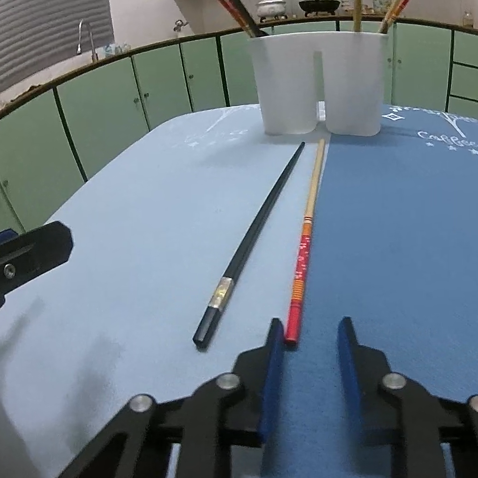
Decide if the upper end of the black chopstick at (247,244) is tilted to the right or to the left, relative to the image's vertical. right
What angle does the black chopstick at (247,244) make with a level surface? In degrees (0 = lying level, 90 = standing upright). 1 deg
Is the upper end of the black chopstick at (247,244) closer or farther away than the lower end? farther away
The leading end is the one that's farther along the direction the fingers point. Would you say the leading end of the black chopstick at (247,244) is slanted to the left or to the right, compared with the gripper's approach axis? right
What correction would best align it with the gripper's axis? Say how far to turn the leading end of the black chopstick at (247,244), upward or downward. turn it down by 29 deg
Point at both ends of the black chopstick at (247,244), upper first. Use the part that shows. (304,142) and (197,349)
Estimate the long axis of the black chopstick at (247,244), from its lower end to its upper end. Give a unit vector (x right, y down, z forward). [0.36, -0.63, 0.69]
